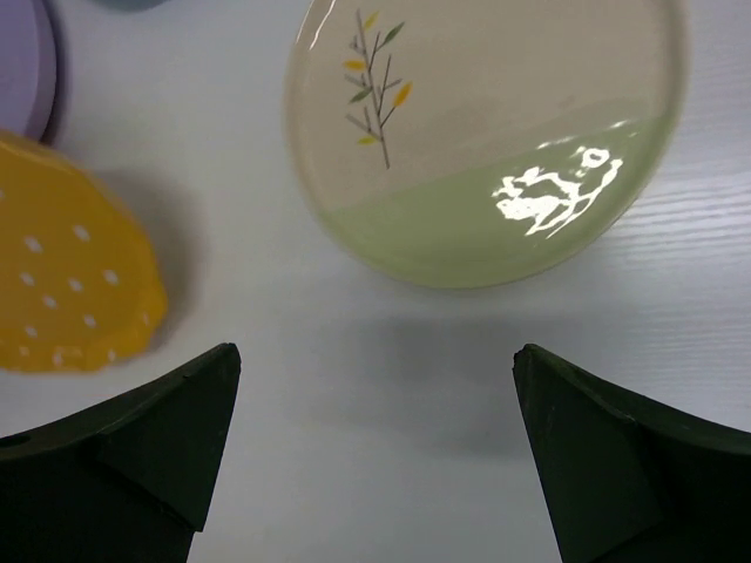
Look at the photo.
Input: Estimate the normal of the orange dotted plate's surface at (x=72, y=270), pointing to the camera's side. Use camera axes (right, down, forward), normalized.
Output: [0.04, 0.59, -0.81]
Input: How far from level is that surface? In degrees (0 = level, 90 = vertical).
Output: 41 deg.
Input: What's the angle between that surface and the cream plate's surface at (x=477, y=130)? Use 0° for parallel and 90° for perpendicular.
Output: 41 deg.
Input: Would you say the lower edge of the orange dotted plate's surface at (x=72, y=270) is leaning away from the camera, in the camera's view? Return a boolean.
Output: True
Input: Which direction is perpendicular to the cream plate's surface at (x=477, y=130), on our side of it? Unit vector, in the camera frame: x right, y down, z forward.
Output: [-0.41, 0.05, -0.91]
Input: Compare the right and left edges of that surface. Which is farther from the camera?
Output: Left.
